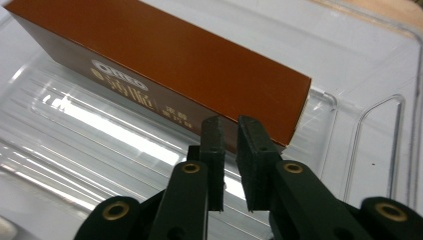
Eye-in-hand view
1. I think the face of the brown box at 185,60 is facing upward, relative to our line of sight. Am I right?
Yes
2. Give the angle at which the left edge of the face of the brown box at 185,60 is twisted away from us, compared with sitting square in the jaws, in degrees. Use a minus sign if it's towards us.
-3
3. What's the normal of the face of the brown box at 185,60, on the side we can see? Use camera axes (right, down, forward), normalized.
[0.07, -0.36, -0.93]
